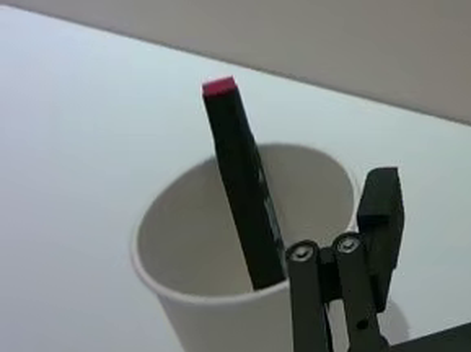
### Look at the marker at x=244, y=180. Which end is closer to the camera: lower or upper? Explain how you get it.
Ends: lower x=272, y=285; upper x=217, y=79
Axis, upper to lower (right, down, forward): [0.28, 0.94, 0.19]
Result: Upper.

